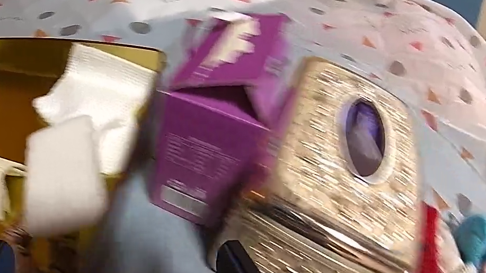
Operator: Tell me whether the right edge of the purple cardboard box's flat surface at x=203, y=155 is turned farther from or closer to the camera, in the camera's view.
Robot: Closer to the camera
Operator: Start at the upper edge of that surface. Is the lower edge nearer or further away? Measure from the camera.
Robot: Further away
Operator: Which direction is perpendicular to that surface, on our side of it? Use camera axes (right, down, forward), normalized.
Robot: [-0.22, 0.64, -0.73]
